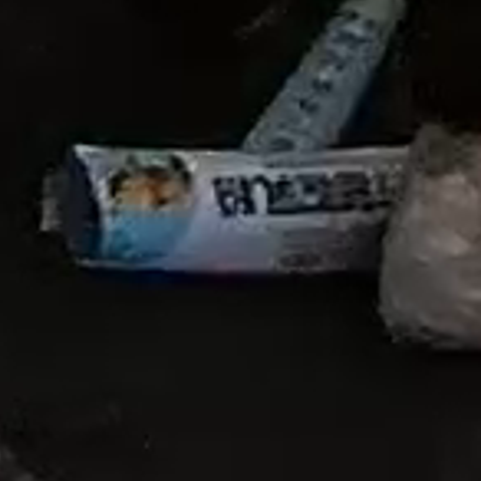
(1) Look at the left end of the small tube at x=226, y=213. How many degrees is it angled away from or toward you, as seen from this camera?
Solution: 30 deg toward me
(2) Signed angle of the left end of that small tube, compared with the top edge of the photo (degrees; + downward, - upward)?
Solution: -1
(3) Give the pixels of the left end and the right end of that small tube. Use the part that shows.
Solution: x=44, y=205 and x=409, y=213
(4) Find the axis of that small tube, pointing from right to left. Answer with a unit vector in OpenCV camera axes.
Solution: x=-0.87, y=0.01, z=-0.50
